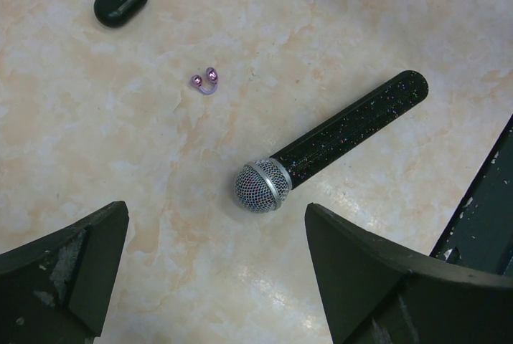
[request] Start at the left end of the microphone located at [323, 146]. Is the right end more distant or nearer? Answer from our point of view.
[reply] More distant
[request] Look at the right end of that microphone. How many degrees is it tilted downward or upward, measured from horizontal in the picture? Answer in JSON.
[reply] {"direction": "up", "degrees": 34}
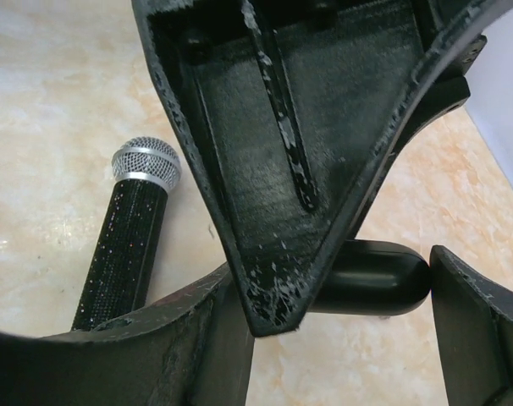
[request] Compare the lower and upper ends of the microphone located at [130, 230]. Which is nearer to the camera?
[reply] The lower end
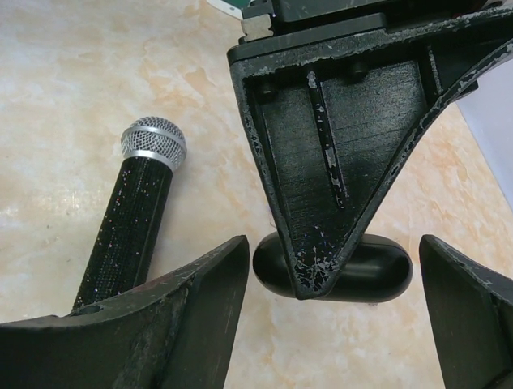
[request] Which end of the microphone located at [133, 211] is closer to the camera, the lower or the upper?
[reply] The lower end
